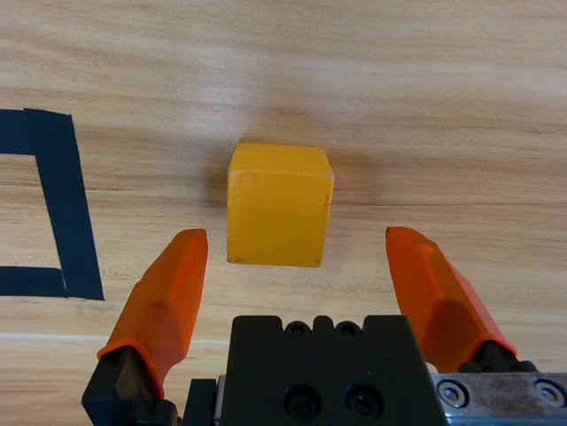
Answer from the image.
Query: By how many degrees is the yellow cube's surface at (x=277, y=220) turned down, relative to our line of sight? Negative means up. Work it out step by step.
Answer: Normal (right, down, forward): (0.01, 0.44, -0.90)
Result: 28
